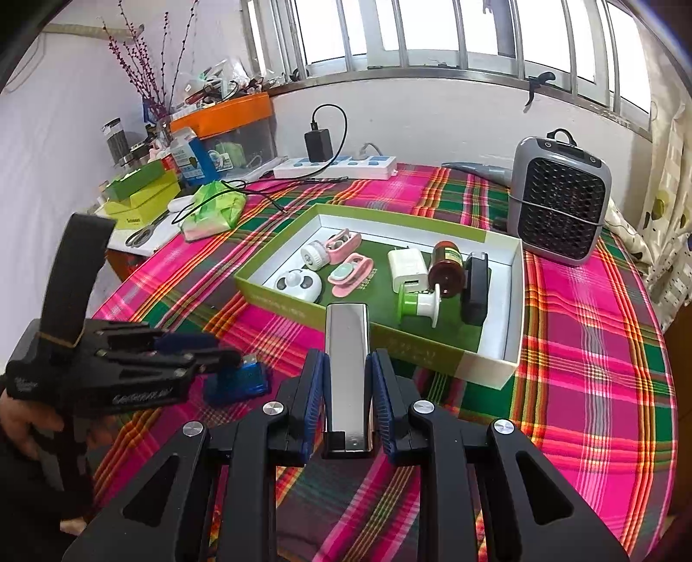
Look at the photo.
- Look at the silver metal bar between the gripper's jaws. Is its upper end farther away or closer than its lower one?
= farther away
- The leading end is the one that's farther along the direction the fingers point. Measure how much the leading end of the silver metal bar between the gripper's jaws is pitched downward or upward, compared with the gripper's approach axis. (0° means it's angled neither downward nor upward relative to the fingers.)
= 39 deg up
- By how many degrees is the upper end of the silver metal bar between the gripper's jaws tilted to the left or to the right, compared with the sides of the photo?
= 2 deg left
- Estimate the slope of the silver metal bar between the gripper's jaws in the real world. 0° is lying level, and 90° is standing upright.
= 10 deg
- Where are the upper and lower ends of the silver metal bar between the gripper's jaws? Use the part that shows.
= (345, 302) and (350, 458)
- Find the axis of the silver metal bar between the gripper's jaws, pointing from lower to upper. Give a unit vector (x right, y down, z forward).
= x=-0.03, y=-0.78, z=0.62
